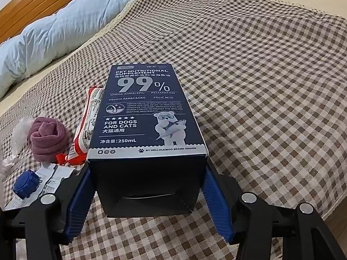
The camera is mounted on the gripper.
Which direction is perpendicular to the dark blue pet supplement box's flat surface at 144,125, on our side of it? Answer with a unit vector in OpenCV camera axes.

(0.05, -0.76, -0.65)

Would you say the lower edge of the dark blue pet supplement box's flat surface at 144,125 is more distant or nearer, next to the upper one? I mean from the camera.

Nearer

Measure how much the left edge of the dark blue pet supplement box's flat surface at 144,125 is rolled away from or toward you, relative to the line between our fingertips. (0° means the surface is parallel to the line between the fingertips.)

1 deg away from me

